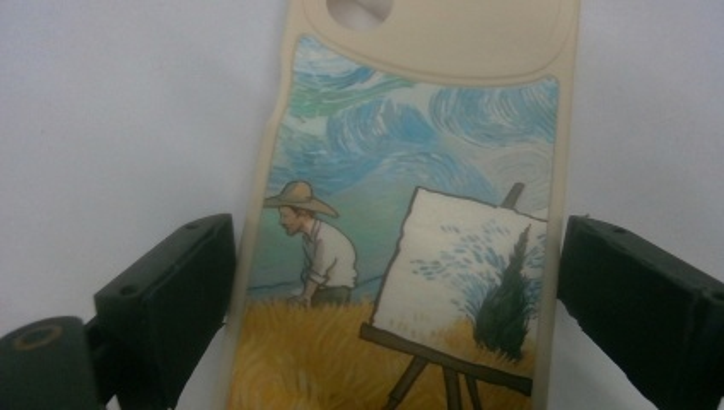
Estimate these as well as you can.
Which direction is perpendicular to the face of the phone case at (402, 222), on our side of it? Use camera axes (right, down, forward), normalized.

(0.02, -0.13, -0.99)

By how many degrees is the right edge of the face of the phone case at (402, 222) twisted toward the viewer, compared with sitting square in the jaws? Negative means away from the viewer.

-1

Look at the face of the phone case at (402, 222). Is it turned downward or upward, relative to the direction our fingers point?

Up

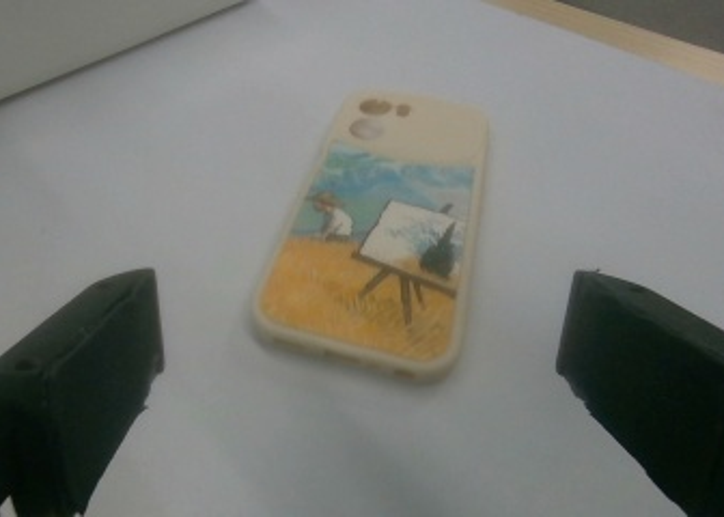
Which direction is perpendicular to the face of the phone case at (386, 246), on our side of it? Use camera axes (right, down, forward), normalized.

(0.07, -0.63, -0.77)

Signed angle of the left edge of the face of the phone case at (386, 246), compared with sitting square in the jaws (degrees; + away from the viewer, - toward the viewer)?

1

